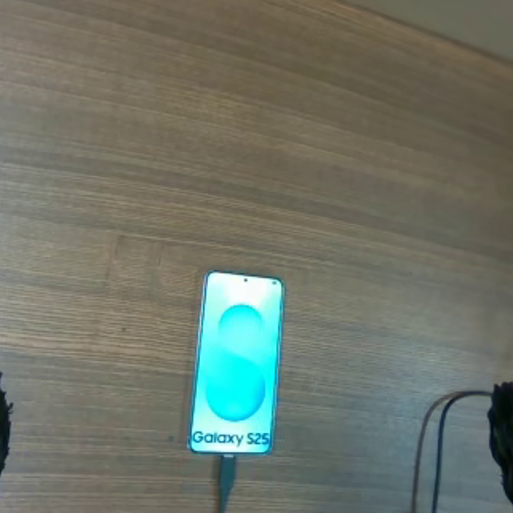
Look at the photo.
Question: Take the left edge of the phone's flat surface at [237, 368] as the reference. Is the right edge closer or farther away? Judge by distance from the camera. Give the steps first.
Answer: Normal (right, down, forward): [0.29, -0.12, -0.95]
Result: farther away

